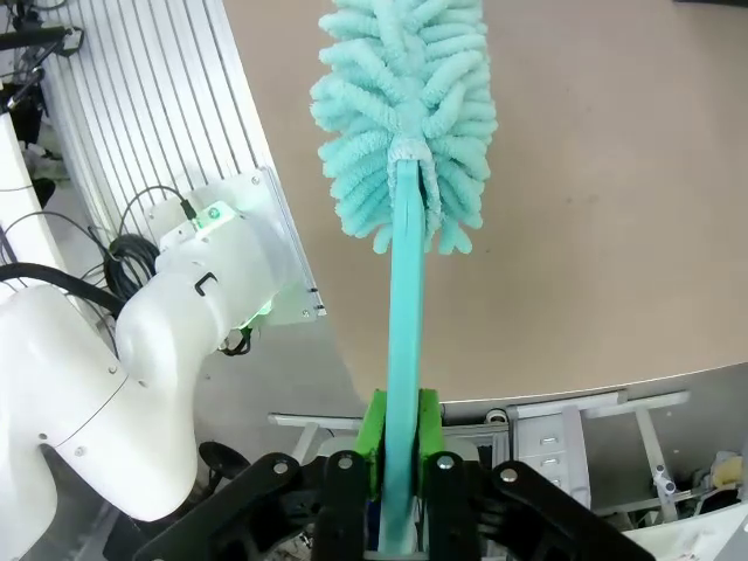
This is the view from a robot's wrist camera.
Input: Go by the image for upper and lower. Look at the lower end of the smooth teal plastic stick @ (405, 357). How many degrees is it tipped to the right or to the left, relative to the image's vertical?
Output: 3 degrees left
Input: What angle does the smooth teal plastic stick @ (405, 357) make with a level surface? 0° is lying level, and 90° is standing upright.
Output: 34 degrees
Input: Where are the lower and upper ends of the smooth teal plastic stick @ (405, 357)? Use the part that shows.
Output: (392, 553) and (413, 160)
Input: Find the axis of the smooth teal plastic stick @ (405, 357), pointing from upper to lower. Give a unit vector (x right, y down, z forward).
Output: (-0.05, 0.99, -0.10)
